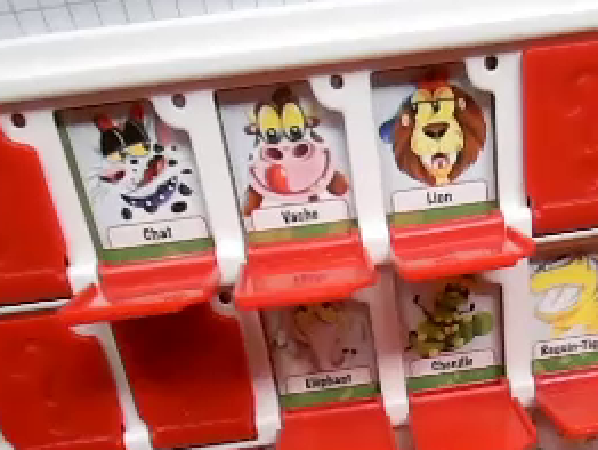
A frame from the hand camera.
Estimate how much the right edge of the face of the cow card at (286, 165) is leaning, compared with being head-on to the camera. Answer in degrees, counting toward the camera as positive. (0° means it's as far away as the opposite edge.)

2

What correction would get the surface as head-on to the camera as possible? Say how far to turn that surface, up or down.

Turn it 8° up

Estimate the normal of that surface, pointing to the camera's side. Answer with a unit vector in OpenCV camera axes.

[-0.02, 0.20, -0.98]

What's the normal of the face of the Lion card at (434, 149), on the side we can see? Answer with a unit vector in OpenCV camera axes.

[-0.01, 0.21, -0.98]

